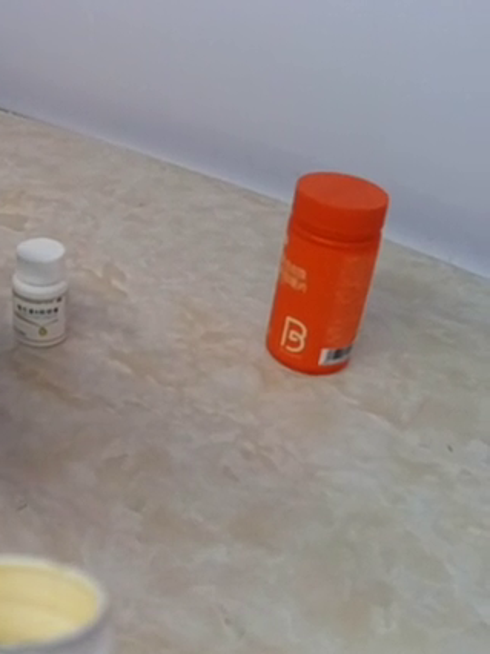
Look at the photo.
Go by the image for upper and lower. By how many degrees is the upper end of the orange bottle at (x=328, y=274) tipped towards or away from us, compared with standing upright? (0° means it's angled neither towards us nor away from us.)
0°
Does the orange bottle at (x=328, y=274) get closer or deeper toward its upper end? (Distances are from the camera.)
closer
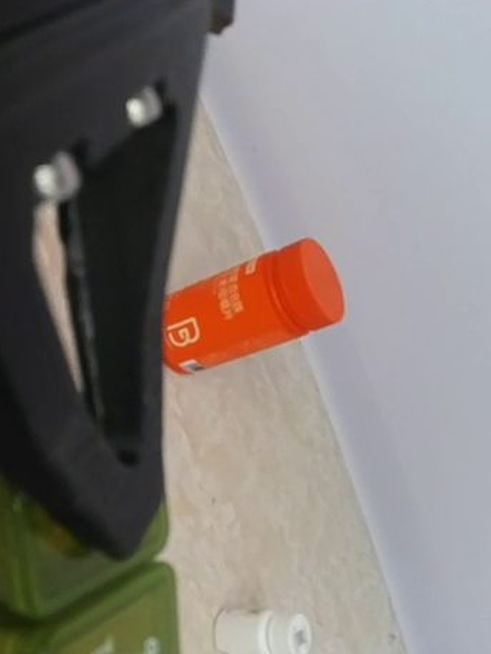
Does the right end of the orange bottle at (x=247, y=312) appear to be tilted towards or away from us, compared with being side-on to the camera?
towards
